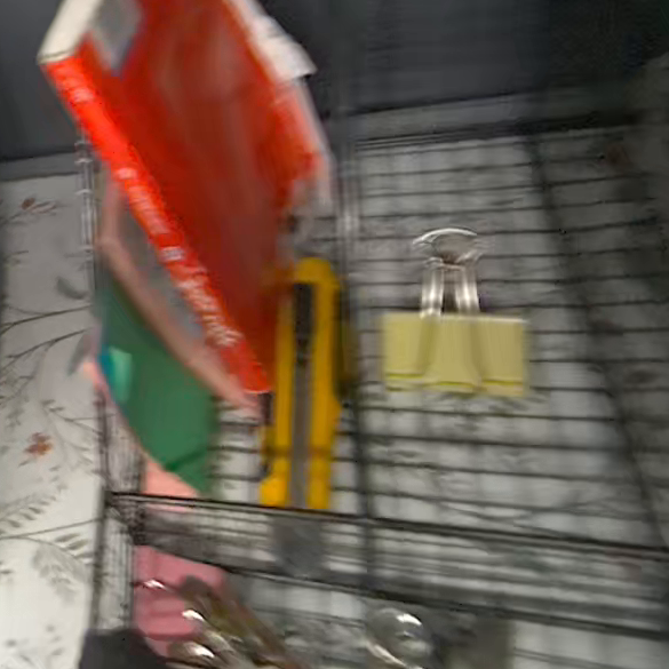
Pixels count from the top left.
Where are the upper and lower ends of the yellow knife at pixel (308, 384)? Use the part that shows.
(322, 257) and (293, 513)
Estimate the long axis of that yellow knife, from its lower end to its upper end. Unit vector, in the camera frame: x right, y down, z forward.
[0.09, -0.81, 0.58]
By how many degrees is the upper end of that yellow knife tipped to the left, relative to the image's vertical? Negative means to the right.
-6
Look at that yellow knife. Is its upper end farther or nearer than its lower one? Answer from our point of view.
Farther.
